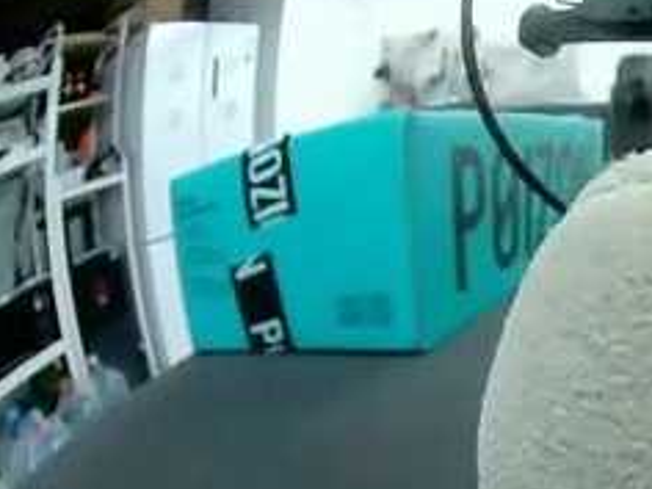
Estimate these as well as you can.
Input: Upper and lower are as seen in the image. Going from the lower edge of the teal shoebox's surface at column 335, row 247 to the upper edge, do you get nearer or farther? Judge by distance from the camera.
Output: nearer
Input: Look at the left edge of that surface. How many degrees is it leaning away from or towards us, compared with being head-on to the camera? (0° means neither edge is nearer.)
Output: 41° away from us
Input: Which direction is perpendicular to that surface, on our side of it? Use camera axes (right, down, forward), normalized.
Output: [-0.65, 0.20, -0.73]
